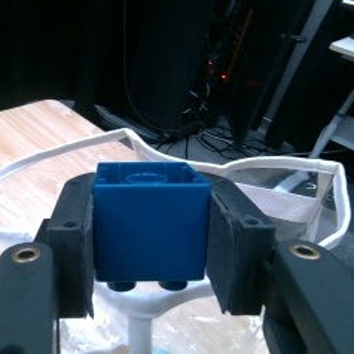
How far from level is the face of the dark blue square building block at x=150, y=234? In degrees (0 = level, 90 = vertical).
64°
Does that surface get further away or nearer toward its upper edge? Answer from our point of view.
nearer
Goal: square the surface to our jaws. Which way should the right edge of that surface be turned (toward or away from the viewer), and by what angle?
0°
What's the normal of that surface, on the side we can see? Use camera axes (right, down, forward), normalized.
(0.18, 0.22, -0.96)
